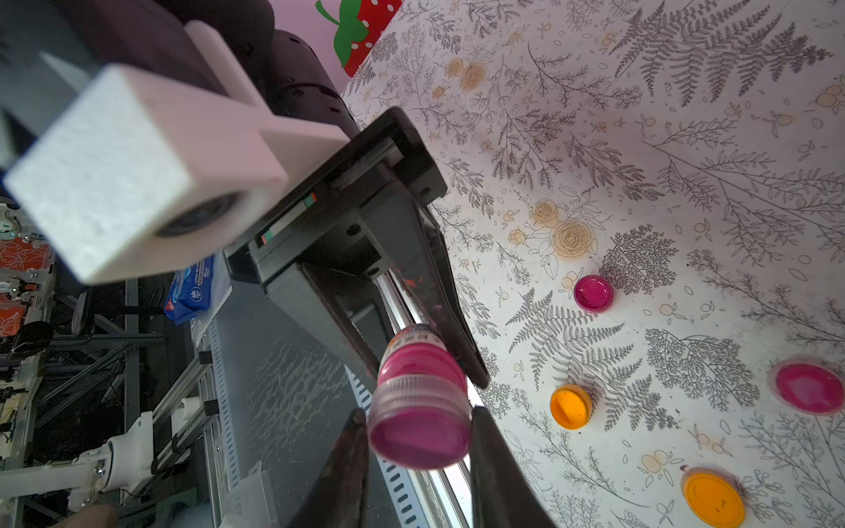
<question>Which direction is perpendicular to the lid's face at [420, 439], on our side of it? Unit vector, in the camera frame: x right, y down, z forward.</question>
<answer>(-0.01, 0.37, -0.93)</answer>
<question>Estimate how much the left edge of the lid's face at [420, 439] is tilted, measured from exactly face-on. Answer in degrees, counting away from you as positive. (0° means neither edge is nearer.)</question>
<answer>1</answer>
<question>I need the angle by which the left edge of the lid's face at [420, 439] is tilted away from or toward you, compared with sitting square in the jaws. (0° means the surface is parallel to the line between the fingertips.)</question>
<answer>away by 1°</answer>
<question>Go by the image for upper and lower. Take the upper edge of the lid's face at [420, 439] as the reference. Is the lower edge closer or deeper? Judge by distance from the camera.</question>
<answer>deeper</answer>
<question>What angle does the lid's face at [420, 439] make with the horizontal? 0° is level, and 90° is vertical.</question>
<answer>42°</answer>
